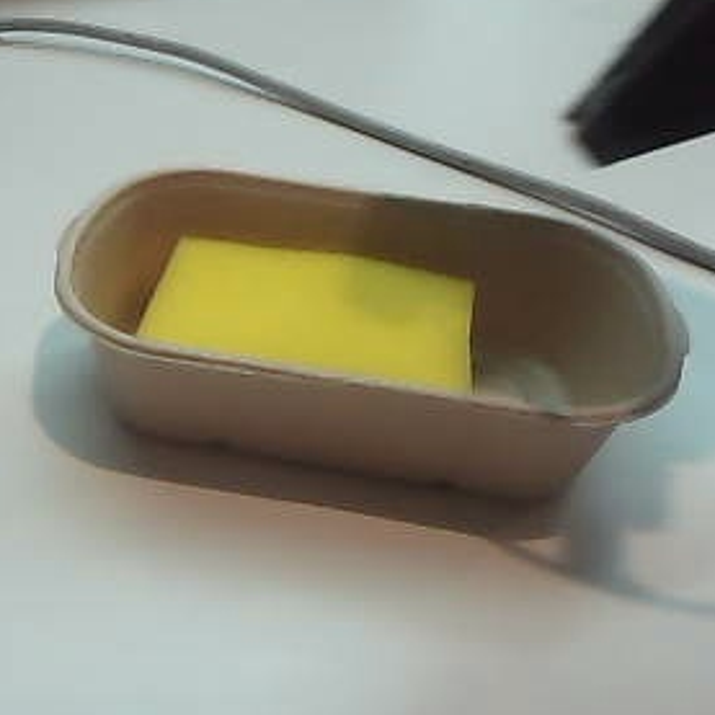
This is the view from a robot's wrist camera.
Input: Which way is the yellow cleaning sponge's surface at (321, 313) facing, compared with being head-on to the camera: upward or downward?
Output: upward
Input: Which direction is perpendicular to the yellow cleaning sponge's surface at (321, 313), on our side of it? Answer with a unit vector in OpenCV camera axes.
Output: [0.15, -0.79, -0.59]
